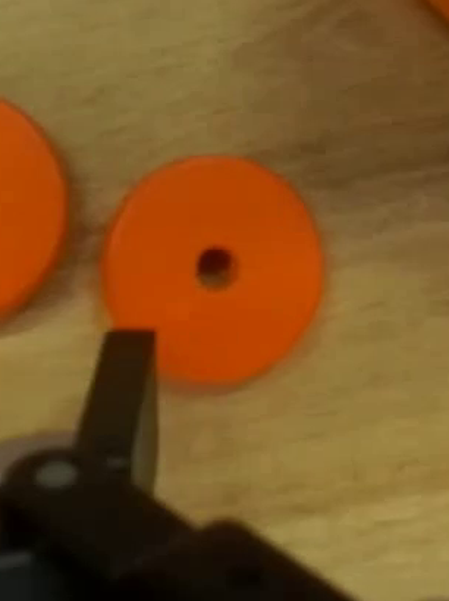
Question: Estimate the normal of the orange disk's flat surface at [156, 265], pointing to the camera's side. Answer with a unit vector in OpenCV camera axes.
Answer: [0.22, 0.00, -0.98]

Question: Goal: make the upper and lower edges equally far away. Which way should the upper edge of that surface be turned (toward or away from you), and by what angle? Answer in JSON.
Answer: {"turn": "toward", "degrees": 2}

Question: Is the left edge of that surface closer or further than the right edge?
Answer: Closer.

